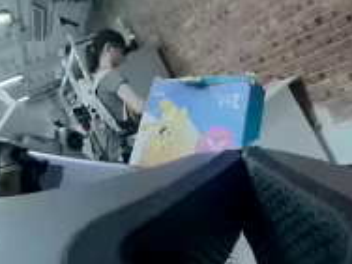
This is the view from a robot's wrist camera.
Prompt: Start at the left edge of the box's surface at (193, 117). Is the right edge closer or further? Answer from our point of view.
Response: Closer.

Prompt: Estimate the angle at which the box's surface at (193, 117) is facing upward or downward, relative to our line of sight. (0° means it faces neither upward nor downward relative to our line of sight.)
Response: 12° upward.

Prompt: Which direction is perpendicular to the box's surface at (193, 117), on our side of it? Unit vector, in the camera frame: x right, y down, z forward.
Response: x=-0.57, y=-0.15, z=-0.81

